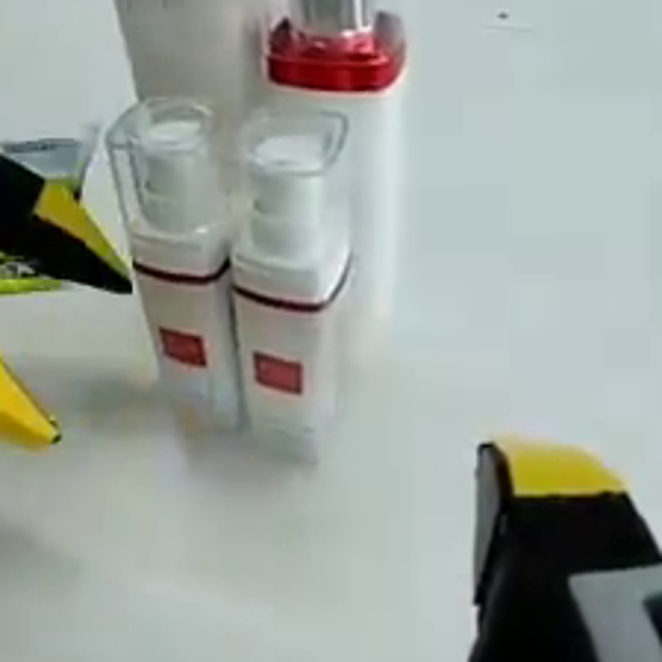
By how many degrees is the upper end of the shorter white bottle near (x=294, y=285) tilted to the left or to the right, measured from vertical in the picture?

To the right by 3°

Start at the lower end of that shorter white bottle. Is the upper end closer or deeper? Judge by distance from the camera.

Closer

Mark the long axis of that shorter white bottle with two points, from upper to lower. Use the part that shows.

(x=299, y=113) and (x=279, y=456)

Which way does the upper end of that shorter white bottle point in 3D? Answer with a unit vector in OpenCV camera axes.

[0.08, -0.74, -0.67]

